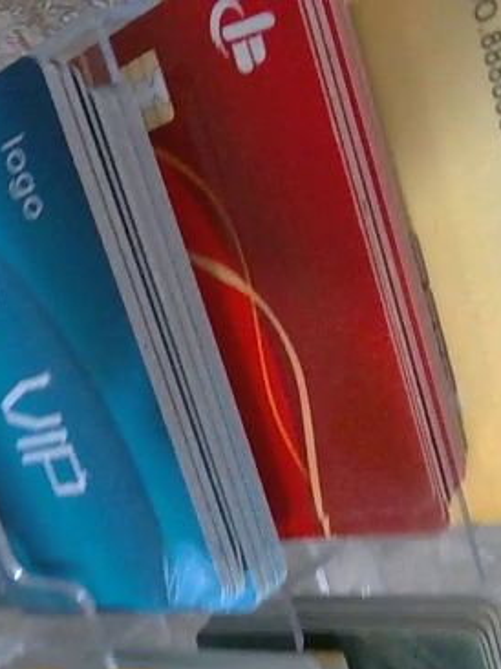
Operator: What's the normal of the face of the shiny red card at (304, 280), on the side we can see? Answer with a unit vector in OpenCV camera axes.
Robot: (-0.21, 0.17, -0.96)
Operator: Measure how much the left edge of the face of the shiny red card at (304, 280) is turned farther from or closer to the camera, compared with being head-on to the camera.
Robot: farther from the camera by 8 degrees
